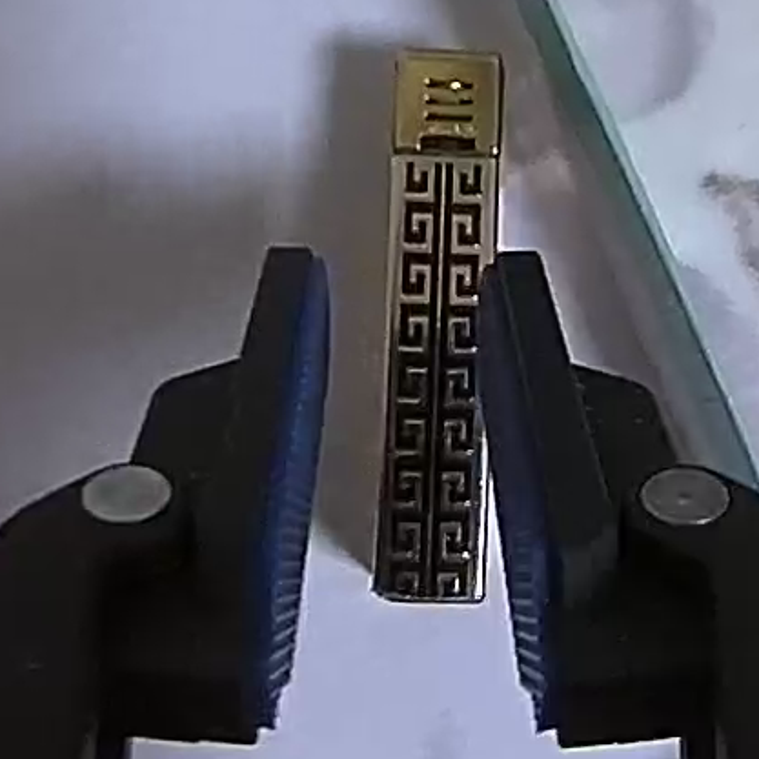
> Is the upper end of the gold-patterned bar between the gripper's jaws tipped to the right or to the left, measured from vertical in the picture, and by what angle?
2° to the right.
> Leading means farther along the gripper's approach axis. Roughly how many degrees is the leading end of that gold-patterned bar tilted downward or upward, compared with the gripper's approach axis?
53° upward.
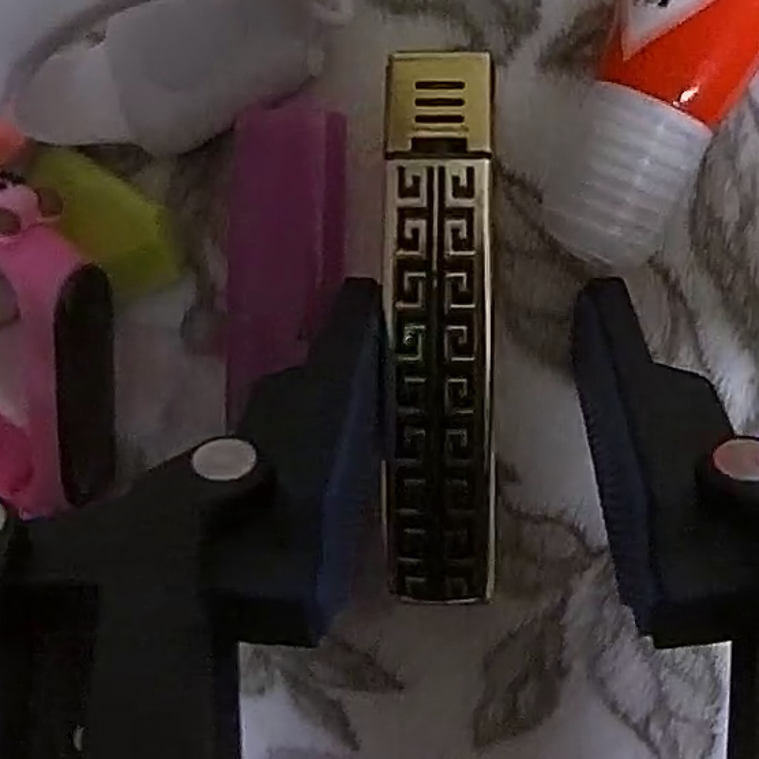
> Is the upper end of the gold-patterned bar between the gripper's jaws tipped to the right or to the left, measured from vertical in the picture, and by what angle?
0°.
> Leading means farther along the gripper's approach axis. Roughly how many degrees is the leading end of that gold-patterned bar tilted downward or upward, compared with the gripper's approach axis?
63° upward.
